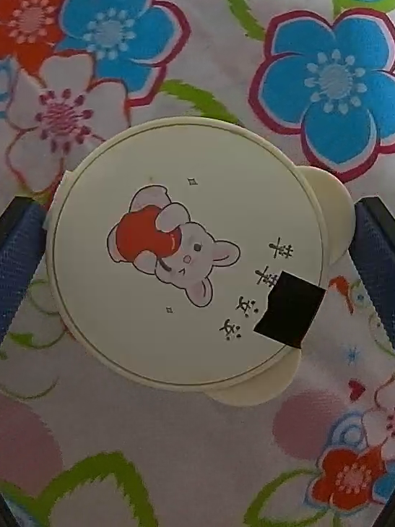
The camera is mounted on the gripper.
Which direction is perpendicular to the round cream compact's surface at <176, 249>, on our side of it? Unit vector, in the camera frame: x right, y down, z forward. (-0.04, 0.07, -1.00)
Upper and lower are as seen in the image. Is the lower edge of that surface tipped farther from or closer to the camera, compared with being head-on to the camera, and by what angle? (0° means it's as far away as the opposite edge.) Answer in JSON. {"direction": "farther", "degrees": 2}
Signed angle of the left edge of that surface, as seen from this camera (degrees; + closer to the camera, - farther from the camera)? -5
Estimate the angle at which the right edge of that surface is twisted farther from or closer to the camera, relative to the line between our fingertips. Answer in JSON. {"direction": "closer", "degrees": 2}
